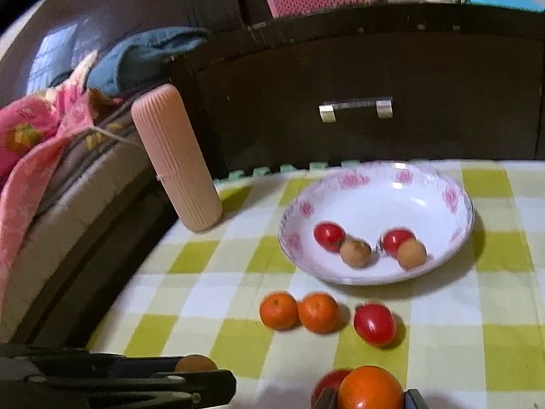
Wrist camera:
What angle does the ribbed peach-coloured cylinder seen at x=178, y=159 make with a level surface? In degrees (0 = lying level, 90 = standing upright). 86°
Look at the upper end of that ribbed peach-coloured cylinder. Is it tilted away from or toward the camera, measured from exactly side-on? toward
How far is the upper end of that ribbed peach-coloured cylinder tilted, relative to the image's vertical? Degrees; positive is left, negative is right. 23
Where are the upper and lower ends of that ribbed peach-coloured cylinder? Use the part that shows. x=151, y=90 and x=209, y=228
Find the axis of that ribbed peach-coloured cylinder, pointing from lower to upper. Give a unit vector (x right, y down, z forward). x=-0.28, y=-0.82, z=-0.50
